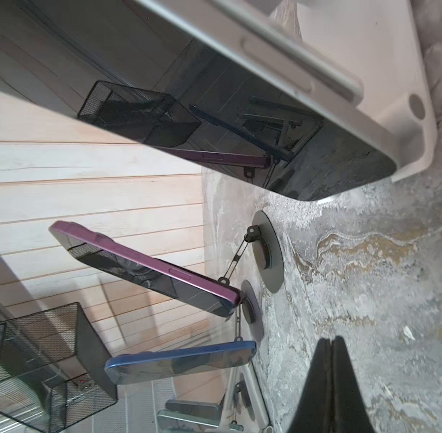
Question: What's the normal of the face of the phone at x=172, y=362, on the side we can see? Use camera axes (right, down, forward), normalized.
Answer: [-0.04, 0.72, -0.69]

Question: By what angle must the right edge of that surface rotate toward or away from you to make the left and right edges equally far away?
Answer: turn it away from me by 4°

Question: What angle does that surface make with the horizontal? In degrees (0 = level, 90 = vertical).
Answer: 72°

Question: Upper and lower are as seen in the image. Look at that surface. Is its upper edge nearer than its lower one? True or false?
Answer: true

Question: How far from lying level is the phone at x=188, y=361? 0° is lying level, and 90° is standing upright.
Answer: 72°

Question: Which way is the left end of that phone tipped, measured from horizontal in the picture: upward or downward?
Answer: down

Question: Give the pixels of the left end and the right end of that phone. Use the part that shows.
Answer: x=102, y=375 and x=256, y=350

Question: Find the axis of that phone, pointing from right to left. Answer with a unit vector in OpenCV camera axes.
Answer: [-1.00, -0.05, 0.01]

